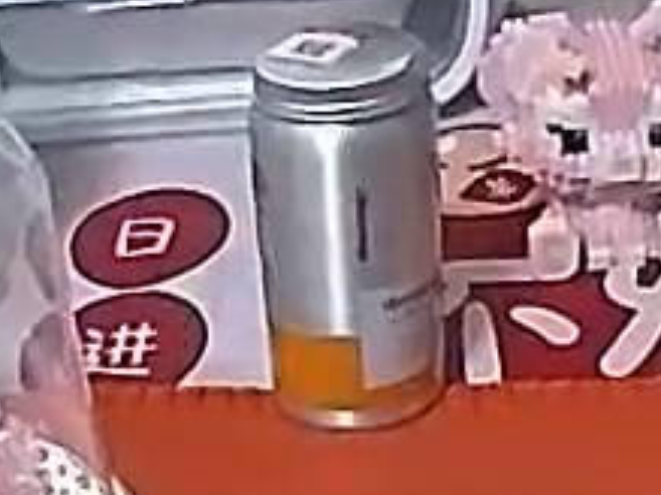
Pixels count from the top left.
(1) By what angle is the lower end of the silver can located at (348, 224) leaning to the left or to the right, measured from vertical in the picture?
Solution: to the right by 3 degrees
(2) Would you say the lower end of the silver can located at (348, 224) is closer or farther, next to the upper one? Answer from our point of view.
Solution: farther
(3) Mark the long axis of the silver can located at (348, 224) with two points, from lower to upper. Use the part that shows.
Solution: (358, 425) and (340, 23)
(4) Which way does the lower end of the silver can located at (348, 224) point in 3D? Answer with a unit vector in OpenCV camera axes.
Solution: [0.06, 0.90, 0.43]
